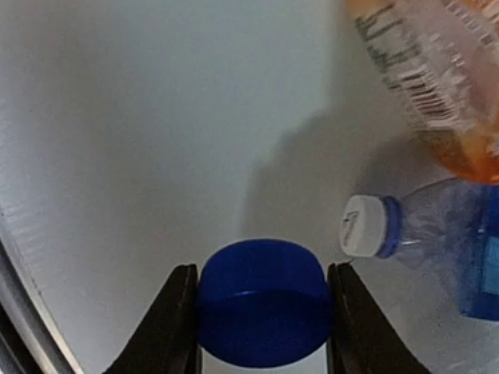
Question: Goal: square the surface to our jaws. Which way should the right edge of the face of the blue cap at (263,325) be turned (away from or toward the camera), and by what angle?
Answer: Turn it toward the camera by 1 degree

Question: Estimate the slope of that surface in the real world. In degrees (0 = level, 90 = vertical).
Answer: 21 degrees

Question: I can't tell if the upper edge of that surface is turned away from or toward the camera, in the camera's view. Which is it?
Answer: Toward

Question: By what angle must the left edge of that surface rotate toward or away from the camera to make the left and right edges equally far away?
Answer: Turn it away from the camera by 3 degrees

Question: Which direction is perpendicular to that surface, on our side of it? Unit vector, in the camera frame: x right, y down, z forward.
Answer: (0.01, 0.46, -0.89)

